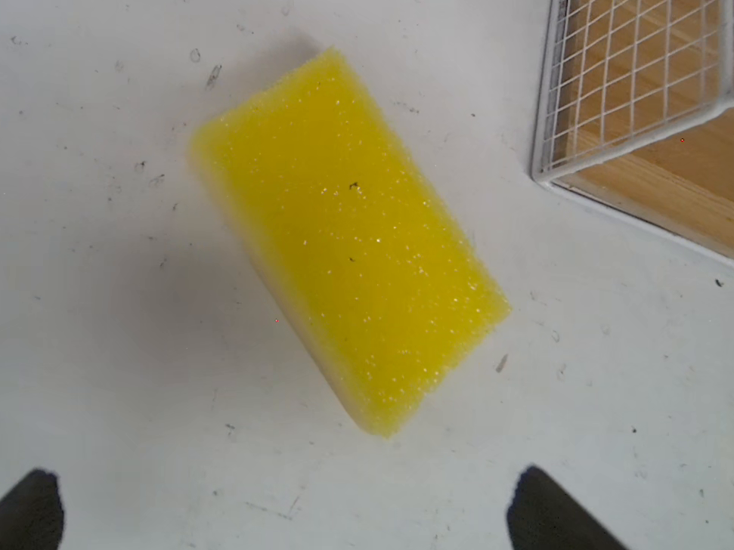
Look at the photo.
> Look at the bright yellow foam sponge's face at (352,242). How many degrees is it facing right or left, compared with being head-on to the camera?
Right by 24°.
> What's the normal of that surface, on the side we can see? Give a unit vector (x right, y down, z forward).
[0.43, -0.11, -0.90]
